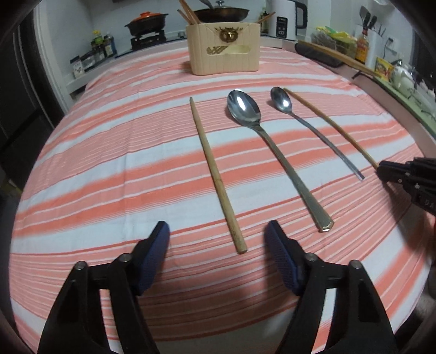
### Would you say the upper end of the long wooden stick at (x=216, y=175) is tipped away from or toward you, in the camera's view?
Away.

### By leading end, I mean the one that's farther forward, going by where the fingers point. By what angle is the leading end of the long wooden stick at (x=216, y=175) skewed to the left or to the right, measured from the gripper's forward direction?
Left by 18°.

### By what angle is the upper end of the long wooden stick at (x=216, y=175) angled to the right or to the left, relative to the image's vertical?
Left by 19°.

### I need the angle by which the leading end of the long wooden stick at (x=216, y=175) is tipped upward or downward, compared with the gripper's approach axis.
Up by 37°.

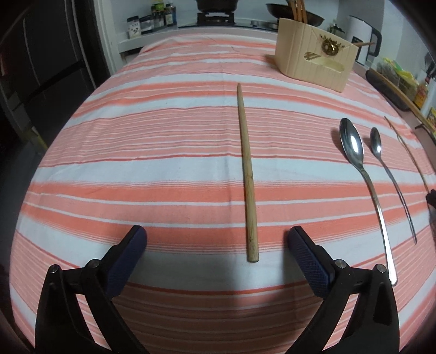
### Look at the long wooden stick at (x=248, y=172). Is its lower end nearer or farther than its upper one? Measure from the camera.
Nearer.

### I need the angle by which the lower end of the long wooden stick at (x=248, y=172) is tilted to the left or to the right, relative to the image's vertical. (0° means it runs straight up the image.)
Right by 5°.

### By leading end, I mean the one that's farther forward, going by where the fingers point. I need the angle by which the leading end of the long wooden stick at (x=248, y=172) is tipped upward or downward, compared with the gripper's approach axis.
Up by 42°.

